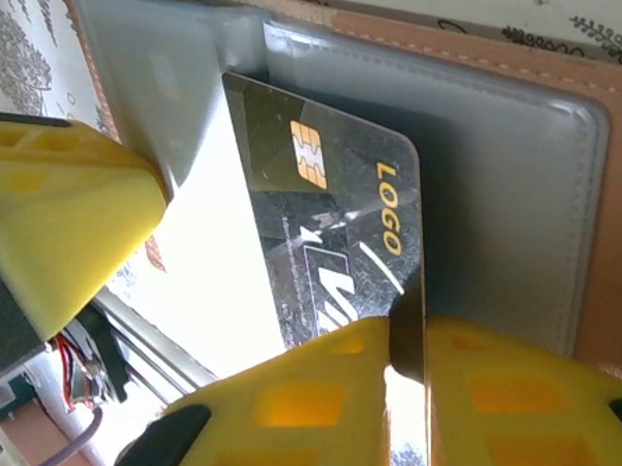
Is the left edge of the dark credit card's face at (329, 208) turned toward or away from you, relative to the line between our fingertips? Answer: Away
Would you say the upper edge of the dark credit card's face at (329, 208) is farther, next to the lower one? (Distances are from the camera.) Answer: No
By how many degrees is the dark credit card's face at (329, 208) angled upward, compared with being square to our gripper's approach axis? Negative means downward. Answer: -2
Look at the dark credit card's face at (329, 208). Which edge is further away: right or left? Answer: Left
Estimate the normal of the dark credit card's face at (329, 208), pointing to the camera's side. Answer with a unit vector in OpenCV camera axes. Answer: (-0.75, 0.45, -0.48)
